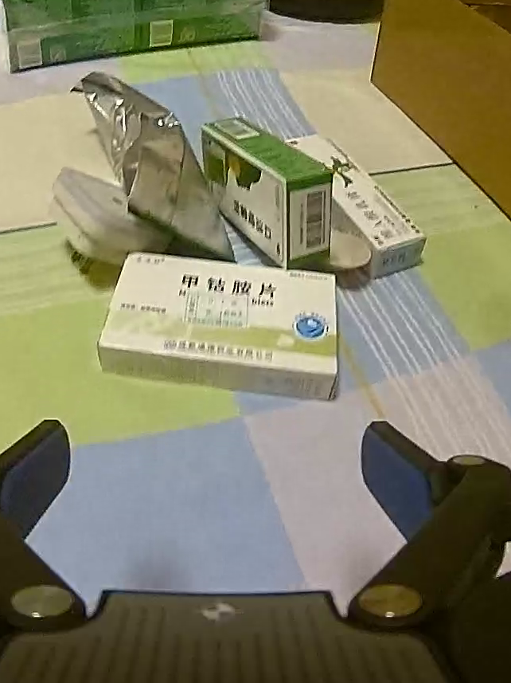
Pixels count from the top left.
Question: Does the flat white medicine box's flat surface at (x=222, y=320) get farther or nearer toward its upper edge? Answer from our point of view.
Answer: Farther.

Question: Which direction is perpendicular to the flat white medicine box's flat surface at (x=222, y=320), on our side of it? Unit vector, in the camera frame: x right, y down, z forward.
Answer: (0.09, -0.61, -0.78)

